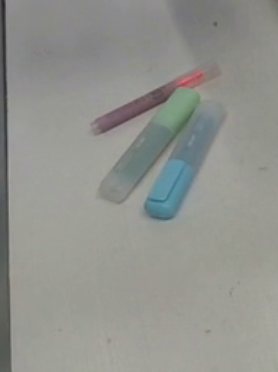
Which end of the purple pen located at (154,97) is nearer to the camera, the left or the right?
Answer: Left
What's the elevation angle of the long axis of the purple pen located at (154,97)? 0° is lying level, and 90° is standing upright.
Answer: 0 degrees
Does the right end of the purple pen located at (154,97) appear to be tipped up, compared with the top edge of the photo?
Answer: Yes
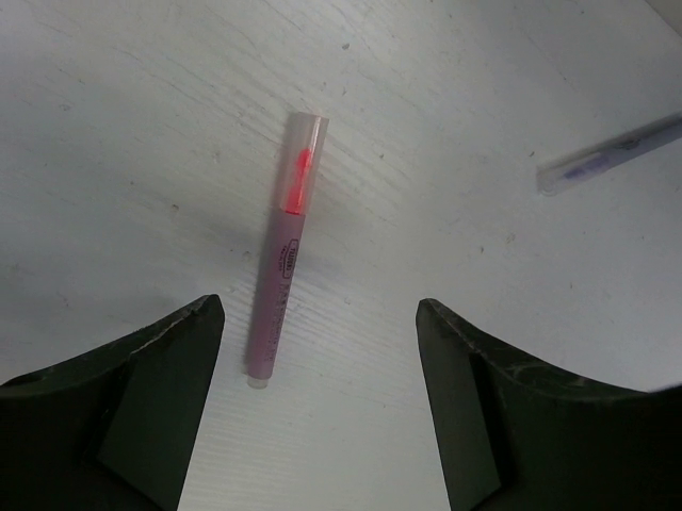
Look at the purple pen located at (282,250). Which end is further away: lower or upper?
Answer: Lower
